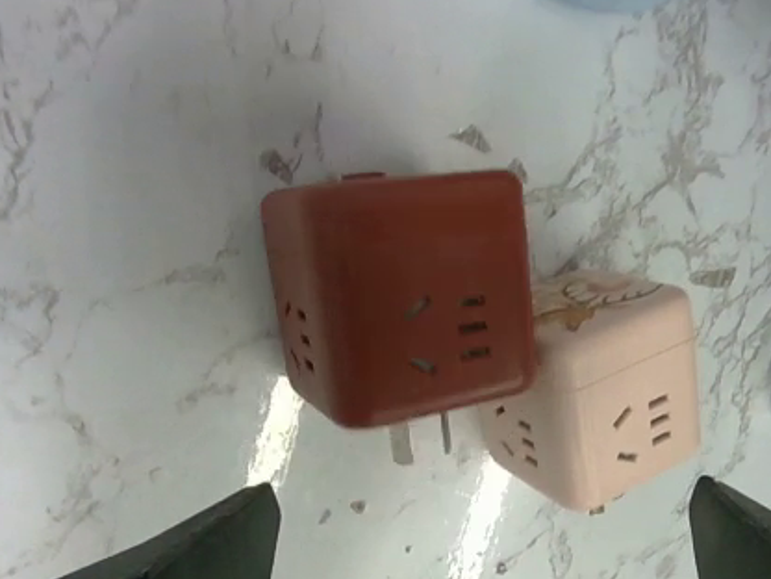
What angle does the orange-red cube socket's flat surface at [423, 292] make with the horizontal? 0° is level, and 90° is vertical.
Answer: 3°
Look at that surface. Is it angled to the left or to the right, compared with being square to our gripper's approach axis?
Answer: right
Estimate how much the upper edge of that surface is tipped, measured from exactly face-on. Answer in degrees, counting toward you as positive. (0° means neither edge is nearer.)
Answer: 7
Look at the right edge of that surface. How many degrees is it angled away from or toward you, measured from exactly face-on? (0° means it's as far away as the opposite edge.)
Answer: away by 25°
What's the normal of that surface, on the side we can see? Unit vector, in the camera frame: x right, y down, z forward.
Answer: (0.38, 0.10, -0.92)
